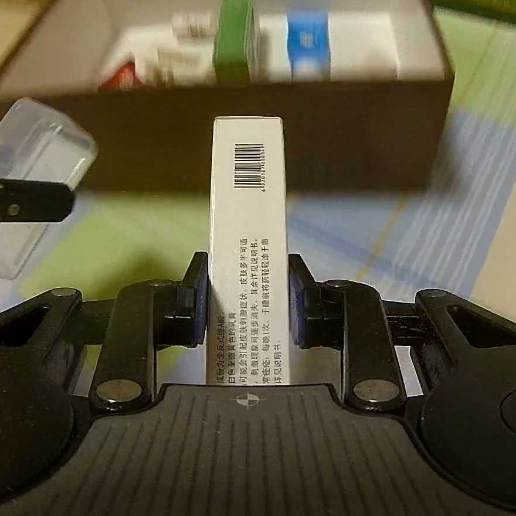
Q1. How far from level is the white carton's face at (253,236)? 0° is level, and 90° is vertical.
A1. 15°

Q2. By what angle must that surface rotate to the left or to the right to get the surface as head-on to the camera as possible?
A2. 0°

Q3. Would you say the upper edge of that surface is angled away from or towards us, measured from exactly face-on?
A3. away

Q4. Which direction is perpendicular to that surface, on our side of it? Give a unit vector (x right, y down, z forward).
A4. x=0.01, y=-0.26, z=-0.97

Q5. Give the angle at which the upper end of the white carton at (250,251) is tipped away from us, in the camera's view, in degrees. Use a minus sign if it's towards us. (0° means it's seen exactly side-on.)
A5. 17

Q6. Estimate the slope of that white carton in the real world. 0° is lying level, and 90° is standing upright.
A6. 13°

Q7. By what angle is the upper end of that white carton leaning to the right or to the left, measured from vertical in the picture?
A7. left by 2°

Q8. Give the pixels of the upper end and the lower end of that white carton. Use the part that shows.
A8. (246,116) and (254,385)

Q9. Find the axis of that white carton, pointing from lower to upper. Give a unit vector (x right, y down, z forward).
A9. x=-0.03, y=-0.97, z=0.25

